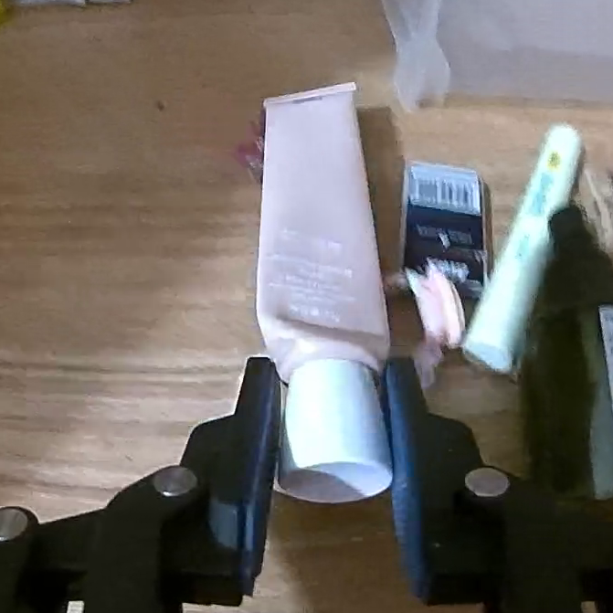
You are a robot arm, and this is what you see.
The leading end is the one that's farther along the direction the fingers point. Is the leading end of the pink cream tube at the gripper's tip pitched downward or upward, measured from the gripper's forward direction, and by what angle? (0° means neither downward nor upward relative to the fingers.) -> 26 degrees upward.
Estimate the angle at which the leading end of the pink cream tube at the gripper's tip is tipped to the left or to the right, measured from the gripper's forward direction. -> 5 degrees to the left.
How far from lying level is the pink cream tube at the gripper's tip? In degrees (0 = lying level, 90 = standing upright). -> 11 degrees.
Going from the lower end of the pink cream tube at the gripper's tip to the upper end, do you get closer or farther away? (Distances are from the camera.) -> Farther away.
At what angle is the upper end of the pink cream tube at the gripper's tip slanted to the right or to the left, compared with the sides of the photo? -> 6 degrees to the left.
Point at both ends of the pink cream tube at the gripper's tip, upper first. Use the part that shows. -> 303,87 and 343,501
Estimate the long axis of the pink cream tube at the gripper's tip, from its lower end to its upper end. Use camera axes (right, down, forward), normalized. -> x=-0.05, y=-0.75, z=0.66
